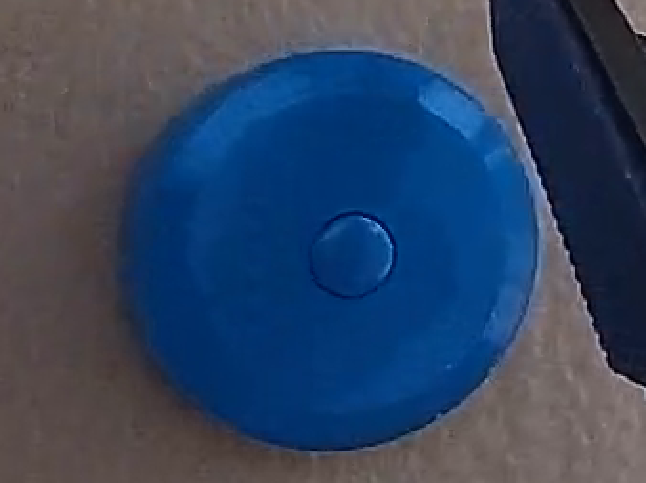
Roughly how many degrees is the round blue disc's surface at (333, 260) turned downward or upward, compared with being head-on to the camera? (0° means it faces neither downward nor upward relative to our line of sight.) down by 6 degrees
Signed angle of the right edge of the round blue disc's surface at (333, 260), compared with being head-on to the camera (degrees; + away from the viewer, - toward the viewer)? 19
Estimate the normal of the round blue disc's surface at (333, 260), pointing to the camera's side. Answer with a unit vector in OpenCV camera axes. (0.32, 0.08, -0.95)
